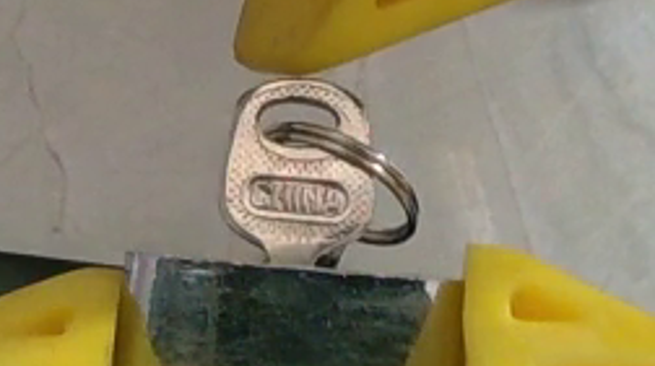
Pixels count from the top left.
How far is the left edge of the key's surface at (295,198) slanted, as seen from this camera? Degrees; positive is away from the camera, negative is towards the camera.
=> -4
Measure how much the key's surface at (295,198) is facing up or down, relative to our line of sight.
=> 8° up
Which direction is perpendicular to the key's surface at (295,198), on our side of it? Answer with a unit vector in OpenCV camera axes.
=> x=0.10, y=-0.15, z=-0.98
